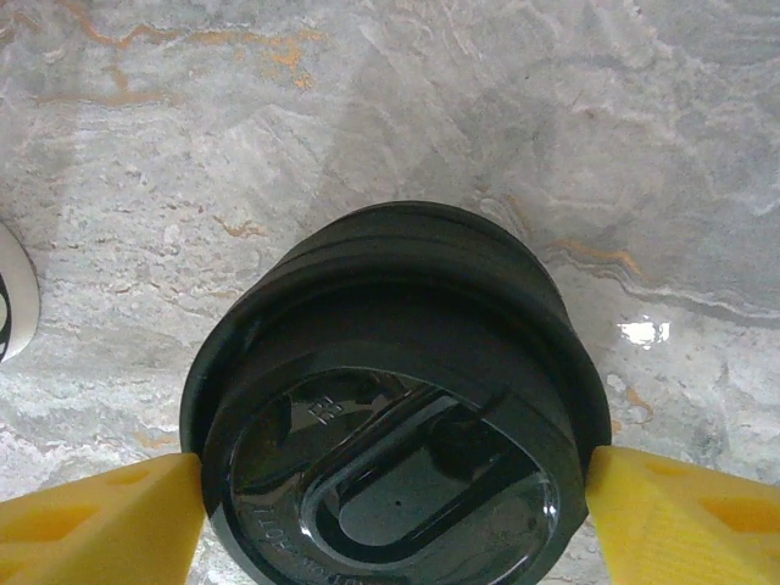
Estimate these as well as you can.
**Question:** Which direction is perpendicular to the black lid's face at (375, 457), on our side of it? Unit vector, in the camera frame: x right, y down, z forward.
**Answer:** [-0.13, 0.31, -0.94]

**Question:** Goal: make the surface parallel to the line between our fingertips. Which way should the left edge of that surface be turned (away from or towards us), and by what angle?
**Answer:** Turn it towards us by 7°

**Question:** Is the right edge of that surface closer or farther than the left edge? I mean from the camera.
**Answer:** Closer

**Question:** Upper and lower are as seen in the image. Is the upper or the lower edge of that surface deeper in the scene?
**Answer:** Lower

